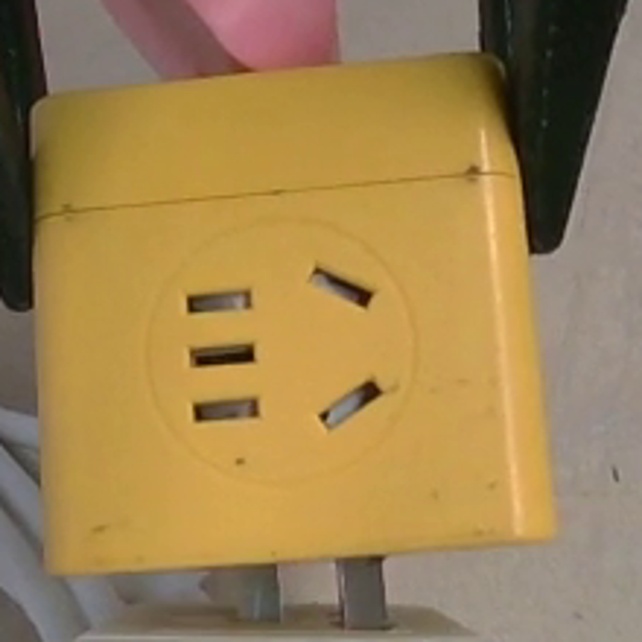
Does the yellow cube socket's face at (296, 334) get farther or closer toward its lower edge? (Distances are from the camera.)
closer
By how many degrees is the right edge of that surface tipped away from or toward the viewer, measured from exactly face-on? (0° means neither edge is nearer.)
4° toward
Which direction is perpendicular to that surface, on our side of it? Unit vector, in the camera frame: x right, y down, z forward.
(-0.04, -0.21, -0.98)
